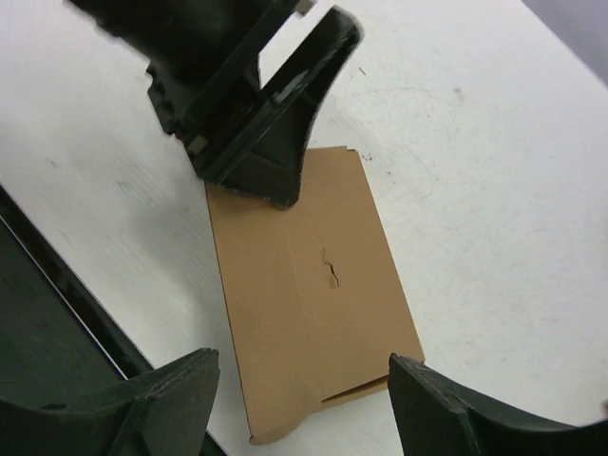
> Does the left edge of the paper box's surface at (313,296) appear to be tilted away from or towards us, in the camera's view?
Towards
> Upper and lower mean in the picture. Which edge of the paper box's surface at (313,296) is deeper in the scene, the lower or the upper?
Upper
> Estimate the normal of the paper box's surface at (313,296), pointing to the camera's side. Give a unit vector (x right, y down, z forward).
x=0.42, y=-0.35, z=-0.84
